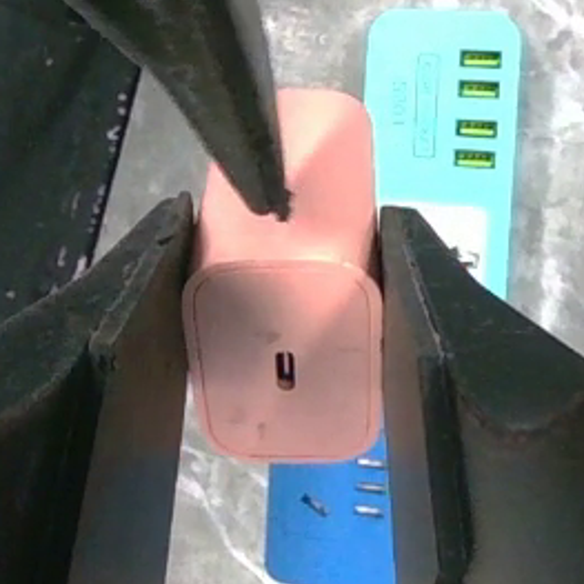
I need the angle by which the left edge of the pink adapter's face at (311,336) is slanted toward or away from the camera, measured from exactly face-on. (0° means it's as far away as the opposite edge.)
2 deg away
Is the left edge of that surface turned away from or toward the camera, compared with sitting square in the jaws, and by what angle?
0 deg
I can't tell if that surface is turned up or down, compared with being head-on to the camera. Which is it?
down
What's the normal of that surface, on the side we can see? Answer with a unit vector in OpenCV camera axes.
x=-0.04, y=0.69, z=-0.72
